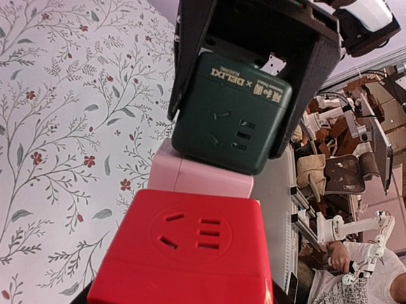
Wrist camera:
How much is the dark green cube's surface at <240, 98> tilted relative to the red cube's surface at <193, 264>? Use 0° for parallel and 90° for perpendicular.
80 degrees

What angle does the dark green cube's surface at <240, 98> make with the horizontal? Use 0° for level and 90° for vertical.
61 degrees

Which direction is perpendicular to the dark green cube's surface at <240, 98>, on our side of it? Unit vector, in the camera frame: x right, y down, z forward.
x=0.04, y=0.30, z=-0.95

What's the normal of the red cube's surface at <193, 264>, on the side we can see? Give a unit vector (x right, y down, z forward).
x=0.05, y=-0.89, z=-0.46

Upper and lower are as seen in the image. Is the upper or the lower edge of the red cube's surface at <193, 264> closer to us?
lower

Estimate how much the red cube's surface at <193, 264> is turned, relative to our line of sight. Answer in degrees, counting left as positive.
-3

